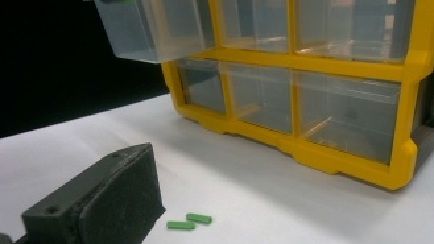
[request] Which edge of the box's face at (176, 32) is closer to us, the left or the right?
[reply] Left
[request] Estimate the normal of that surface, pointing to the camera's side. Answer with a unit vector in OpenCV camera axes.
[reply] (0.63, 0.15, -0.77)
